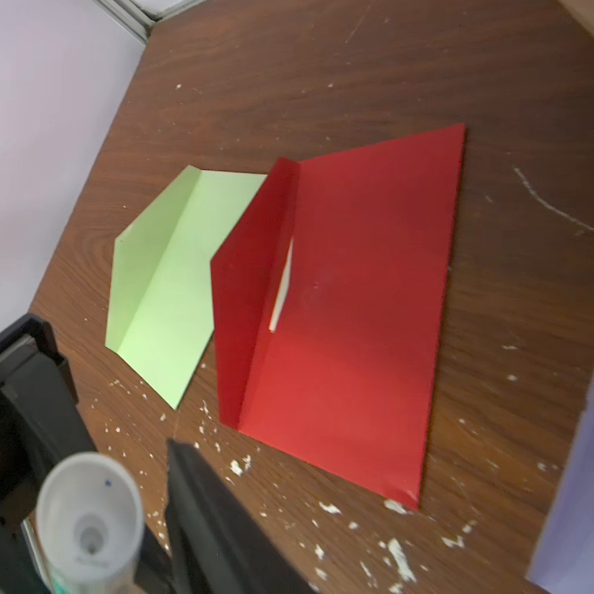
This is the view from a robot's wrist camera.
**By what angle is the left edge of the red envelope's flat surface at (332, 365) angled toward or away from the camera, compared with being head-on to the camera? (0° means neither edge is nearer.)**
Away by 27 degrees.

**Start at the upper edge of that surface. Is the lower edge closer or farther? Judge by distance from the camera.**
Closer.

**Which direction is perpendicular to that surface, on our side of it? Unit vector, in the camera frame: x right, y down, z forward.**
x=-0.50, y=-0.32, z=-0.80

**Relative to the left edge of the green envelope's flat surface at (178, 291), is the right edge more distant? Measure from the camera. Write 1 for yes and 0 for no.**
0

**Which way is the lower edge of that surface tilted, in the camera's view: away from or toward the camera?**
Toward.

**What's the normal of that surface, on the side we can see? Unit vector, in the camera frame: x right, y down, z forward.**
x=-0.45, y=-0.34, z=-0.82

